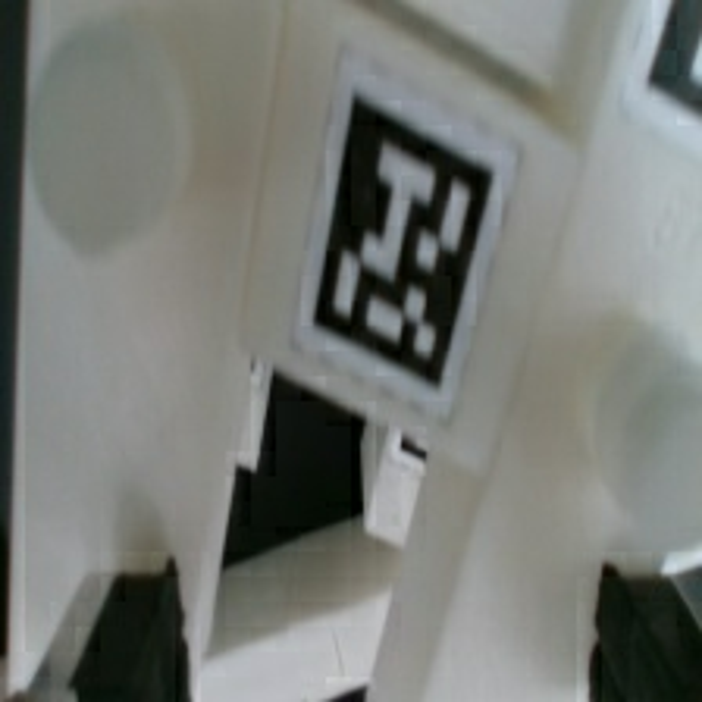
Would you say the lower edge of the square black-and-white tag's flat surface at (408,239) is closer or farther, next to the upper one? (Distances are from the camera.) farther
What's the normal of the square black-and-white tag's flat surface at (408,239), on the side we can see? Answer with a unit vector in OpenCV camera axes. [-0.03, 0.38, -0.93]
